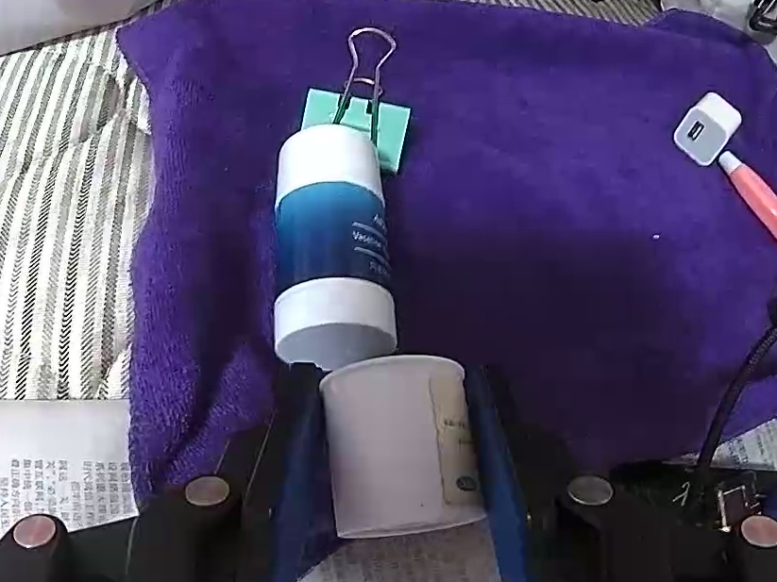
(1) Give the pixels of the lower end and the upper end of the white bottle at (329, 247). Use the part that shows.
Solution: (336, 369) and (324, 124)
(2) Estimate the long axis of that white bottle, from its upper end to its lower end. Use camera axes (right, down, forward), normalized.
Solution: x=0.09, y=0.89, z=-0.45
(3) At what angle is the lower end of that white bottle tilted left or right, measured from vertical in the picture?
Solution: 3 degrees right.
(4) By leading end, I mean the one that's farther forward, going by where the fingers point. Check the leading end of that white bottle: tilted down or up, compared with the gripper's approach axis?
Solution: Up.
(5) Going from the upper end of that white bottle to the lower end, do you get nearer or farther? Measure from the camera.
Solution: Nearer.
